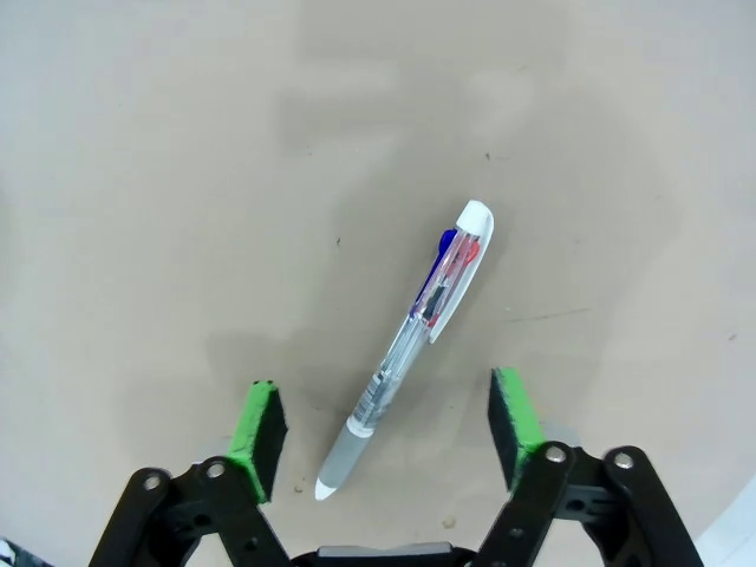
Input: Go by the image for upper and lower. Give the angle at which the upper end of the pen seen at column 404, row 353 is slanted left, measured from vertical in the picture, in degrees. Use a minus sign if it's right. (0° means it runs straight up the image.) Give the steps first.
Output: Ends: upper column 486, row 205; lower column 317, row 498
Result: -30
